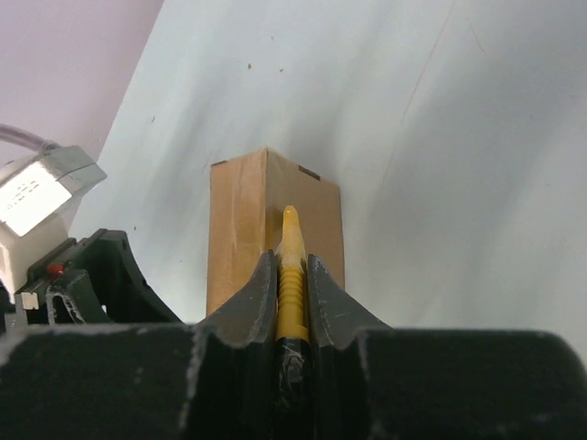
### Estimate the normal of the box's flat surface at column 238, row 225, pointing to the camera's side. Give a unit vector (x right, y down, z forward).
(-0.60, -0.16, -0.79)

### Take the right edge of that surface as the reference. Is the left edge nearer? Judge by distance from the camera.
No.

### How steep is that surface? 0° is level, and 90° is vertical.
1 degree.

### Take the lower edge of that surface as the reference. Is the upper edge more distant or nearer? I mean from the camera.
More distant.

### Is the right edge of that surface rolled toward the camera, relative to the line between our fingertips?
Yes.

